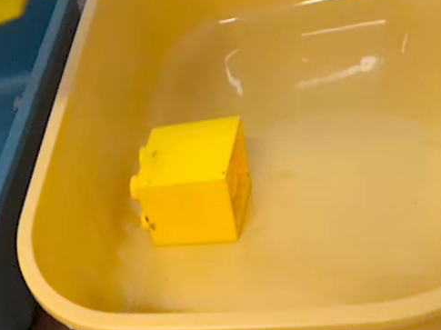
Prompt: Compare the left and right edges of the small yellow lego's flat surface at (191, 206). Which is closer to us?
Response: The right edge

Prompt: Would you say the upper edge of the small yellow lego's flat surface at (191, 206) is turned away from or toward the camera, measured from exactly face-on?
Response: Toward the camera

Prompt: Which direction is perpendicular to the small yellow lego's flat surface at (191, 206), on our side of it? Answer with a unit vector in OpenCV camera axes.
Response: x=-0.14, y=0.61, z=-0.78

